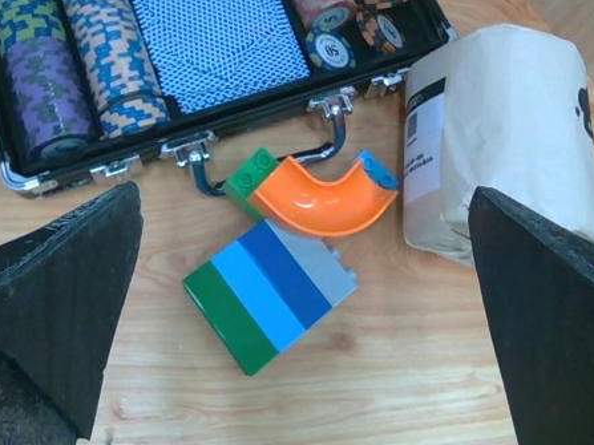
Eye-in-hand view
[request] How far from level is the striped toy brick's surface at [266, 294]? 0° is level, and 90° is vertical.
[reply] 1 deg.
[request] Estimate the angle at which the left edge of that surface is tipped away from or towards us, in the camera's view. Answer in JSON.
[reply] {"direction": "towards", "degrees": 4}
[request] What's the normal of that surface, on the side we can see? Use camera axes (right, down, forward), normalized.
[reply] [0.12, -0.21, -0.97]
